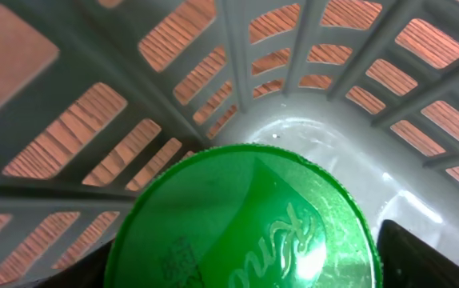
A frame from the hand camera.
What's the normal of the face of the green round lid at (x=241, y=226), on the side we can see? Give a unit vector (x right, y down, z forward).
(-0.04, -0.22, -0.97)
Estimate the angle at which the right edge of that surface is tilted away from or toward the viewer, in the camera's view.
0 deg.
